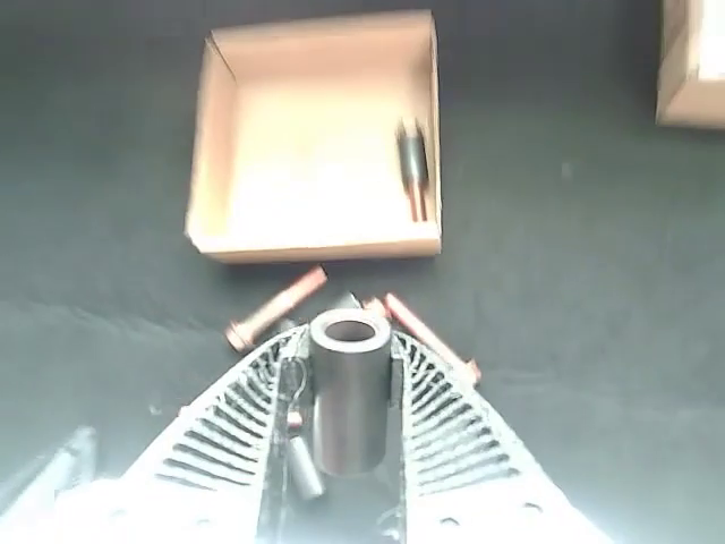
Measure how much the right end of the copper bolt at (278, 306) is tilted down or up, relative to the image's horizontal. up by 38°
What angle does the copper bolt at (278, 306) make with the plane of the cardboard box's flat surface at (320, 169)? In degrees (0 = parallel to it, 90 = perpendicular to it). 4°
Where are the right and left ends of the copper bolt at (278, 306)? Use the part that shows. (323, 271) and (230, 343)
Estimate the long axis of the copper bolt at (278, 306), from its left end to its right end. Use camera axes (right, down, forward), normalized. [0.78, -0.61, 0.09]
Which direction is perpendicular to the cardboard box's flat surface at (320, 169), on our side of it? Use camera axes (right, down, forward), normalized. [-0.16, -0.22, -0.96]
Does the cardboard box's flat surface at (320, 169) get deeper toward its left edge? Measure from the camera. yes
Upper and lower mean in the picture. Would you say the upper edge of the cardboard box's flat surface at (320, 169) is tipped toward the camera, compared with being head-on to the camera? no
